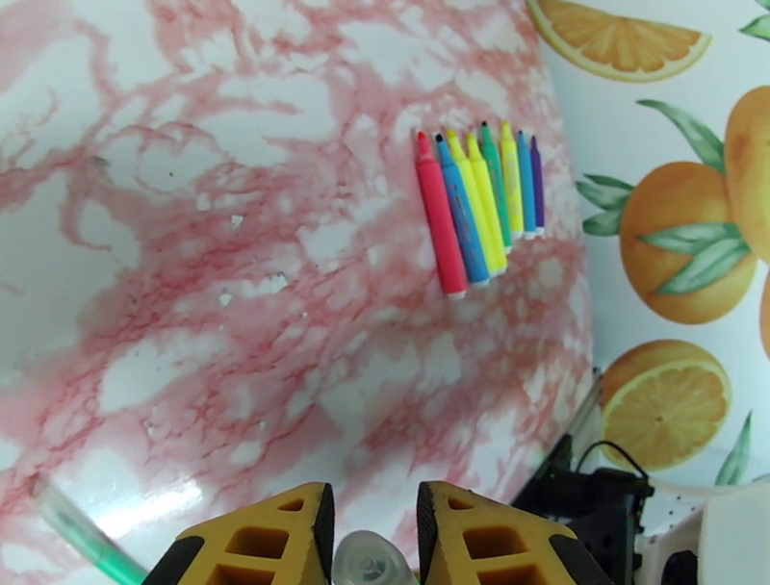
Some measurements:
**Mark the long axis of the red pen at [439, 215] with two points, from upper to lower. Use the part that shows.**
[420, 132] and [455, 299]

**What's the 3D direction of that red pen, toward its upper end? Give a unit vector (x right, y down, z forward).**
x=-0.22, y=-0.95, z=-0.24

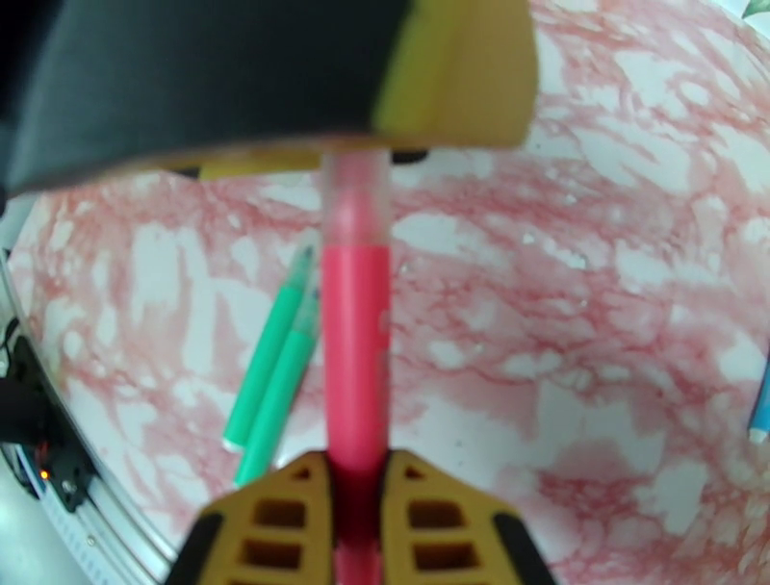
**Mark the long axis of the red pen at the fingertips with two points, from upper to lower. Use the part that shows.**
[354, 151] and [358, 584]

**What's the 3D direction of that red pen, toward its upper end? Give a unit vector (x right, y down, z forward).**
x=0.00, y=-1.00, z=-0.02

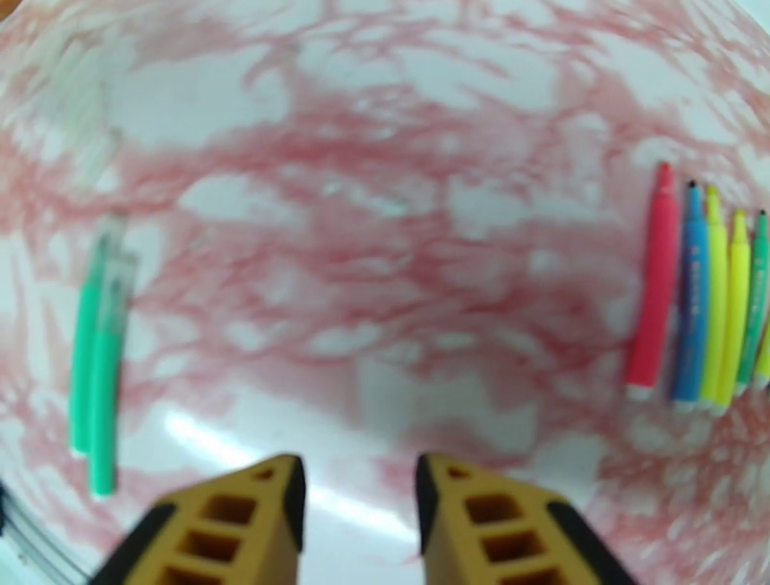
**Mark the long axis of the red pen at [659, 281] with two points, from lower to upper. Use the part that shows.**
[635, 399] and [665, 162]

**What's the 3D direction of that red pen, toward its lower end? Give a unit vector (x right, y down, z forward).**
x=-0.26, y=0.96, z=-0.06

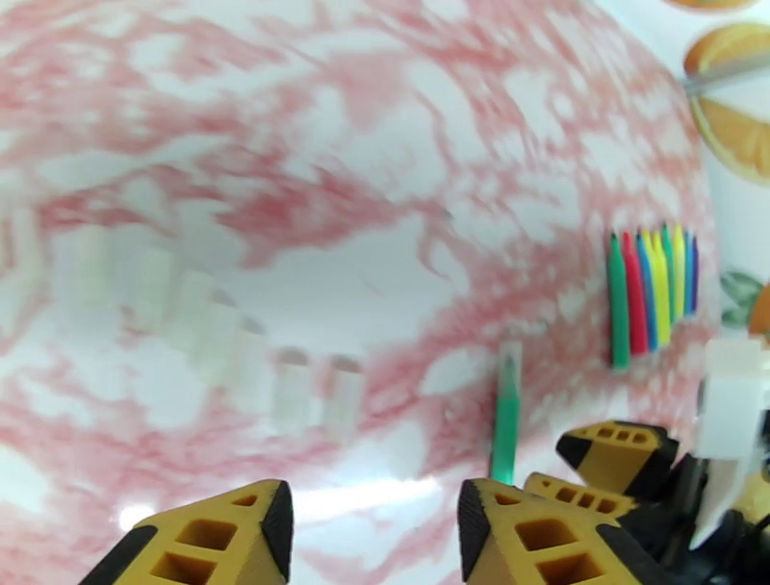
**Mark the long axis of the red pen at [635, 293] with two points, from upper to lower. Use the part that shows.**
[628, 232] and [639, 354]

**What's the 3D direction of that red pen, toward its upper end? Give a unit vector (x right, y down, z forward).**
x=-0.16, y=-0.99, z=-0.04

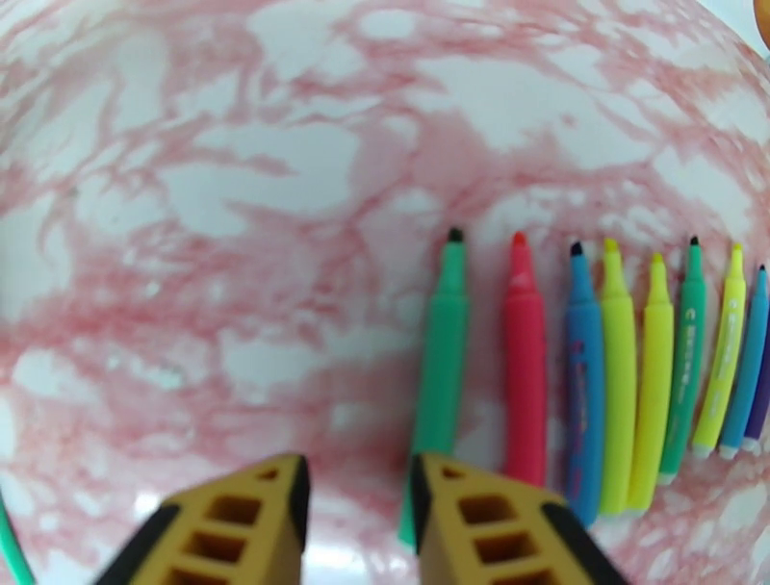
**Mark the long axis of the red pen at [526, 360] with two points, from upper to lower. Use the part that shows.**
[516, 232] and [523, 487]

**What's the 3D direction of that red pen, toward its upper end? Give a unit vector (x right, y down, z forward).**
x=-0.02, y=-0.98, z=0.18

